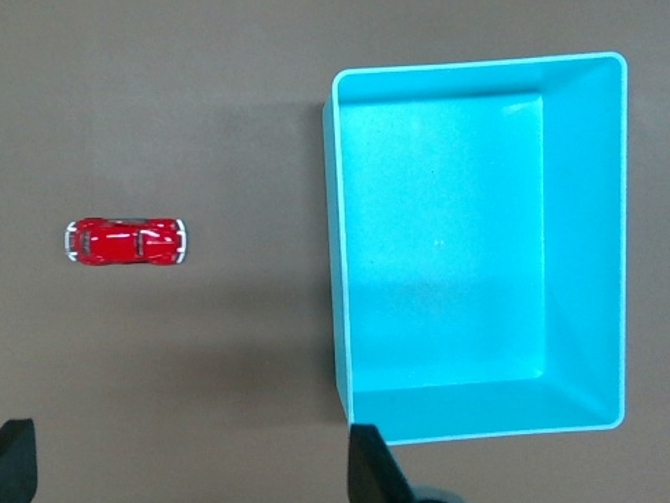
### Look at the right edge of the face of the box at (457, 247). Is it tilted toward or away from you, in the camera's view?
away

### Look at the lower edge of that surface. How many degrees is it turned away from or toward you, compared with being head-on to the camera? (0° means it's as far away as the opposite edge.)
6 degrees away

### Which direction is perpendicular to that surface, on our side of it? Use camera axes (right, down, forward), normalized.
x=0.19, y=0.11, z=-0.98

